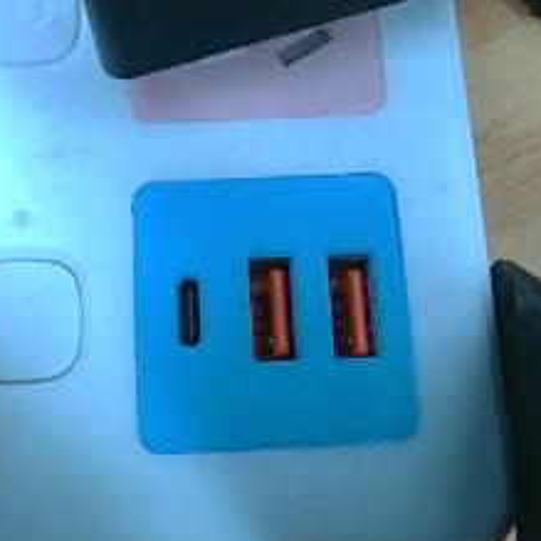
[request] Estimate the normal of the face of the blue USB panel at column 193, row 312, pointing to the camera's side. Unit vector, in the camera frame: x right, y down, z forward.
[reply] [0.08, -0.23, -0.97]
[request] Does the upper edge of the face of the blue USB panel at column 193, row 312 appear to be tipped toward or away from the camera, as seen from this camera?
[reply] away
